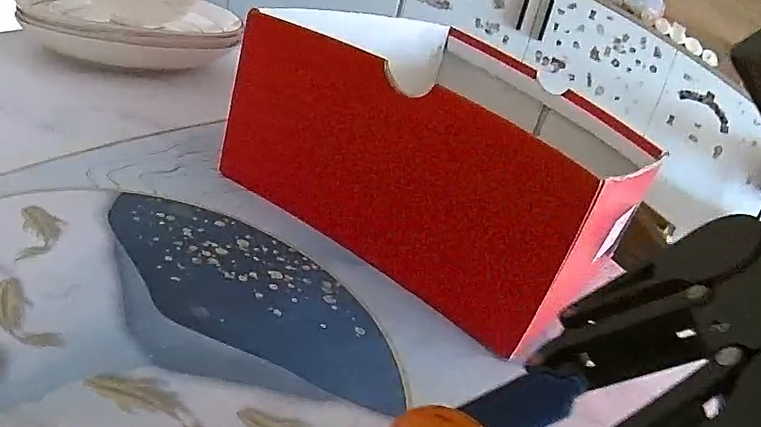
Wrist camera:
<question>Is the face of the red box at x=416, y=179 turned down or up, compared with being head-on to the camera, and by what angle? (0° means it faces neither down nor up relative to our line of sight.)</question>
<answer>down by 9°</answer>
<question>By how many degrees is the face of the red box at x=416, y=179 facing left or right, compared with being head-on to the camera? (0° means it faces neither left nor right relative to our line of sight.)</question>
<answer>left by 26°</answer>
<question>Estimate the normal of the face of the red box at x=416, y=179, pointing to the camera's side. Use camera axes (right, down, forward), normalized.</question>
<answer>[-0.48, 0.19, -0.85]</answer>
